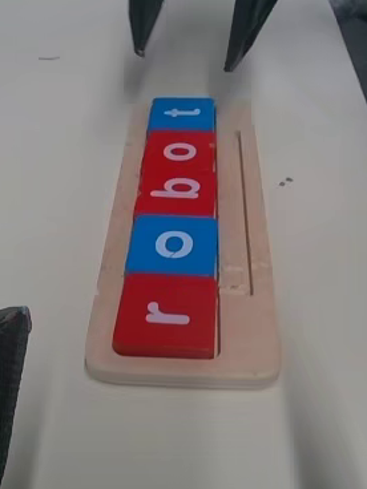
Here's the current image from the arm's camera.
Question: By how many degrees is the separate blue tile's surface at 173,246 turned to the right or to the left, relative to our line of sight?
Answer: 2 degrees to the left

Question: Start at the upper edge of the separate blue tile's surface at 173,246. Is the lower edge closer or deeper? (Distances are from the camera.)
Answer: Closer

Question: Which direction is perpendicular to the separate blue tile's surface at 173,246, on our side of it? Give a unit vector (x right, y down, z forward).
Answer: x=-0.01, y=-0.75, z=-0.66

